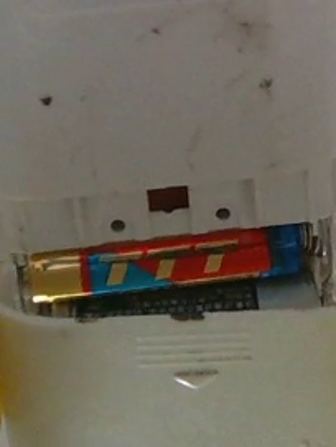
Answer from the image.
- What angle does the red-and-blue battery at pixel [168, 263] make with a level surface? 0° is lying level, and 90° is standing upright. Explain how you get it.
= Ends: left [27, 277]; right [307, 249]
Axis, right to left (right, down, forward): [-1.00, 0.09, 0.01]
Up: [0.04, 0.47, -0.88]
Result: 1°
